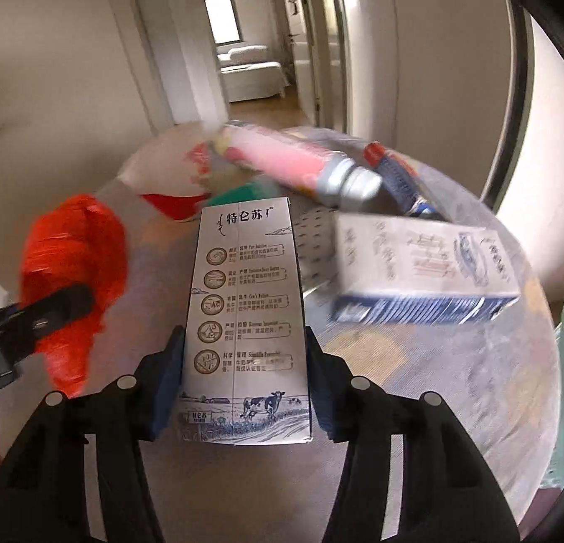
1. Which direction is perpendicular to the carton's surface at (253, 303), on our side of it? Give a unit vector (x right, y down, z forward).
x=-0.06, y=-0.57, z=-0.82
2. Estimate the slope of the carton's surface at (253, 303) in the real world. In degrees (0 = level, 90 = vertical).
1 deg
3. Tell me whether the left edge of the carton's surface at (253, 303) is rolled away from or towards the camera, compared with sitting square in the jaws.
away
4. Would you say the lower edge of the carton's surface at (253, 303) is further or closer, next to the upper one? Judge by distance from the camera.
closer
